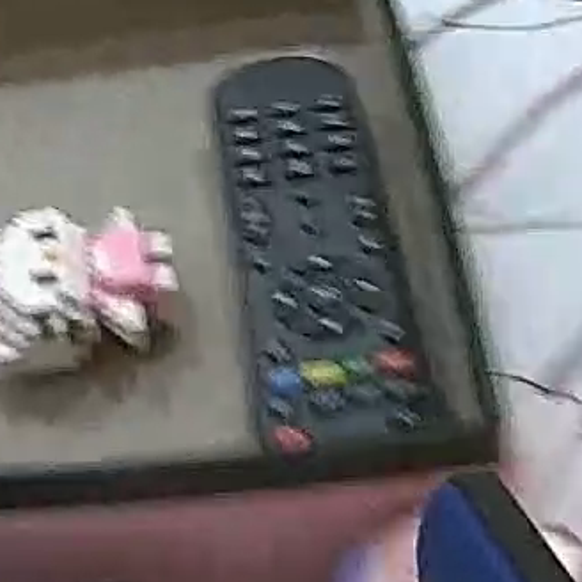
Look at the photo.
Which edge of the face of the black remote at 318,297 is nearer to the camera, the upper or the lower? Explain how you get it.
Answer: Normal (right, down, forward): (-0.10, -0.63, -0.77)
Result: Lower.
